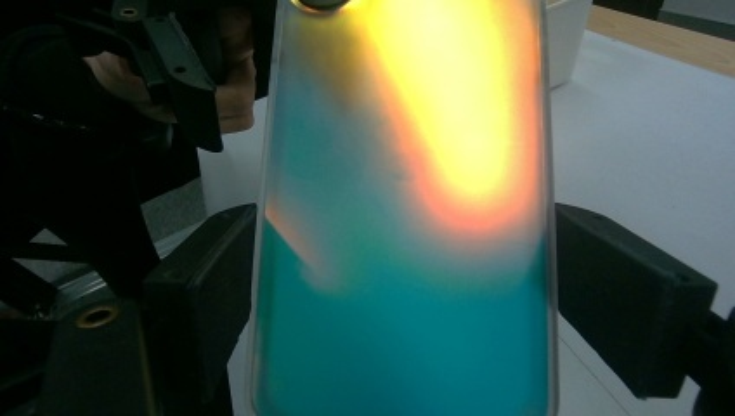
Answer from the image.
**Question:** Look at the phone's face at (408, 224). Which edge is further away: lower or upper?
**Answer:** the upper edge

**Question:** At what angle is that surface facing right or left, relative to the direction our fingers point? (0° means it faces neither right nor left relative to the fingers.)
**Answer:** 3 deg left

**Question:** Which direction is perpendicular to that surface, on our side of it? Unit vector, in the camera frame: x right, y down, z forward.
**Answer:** x=-0.03, y=-0.18, z=-0.98

